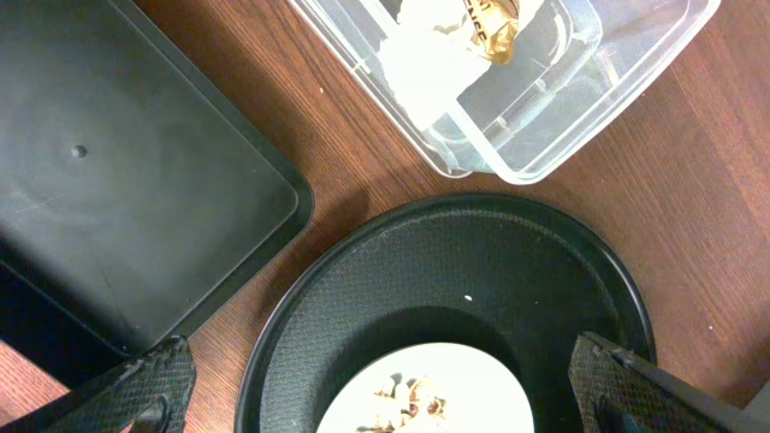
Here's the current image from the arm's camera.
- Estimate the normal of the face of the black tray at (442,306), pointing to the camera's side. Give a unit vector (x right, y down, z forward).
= [0.22, 0.10, -0.97]
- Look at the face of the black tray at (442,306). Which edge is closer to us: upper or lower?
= upper
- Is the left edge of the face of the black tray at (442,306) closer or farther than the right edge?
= closer
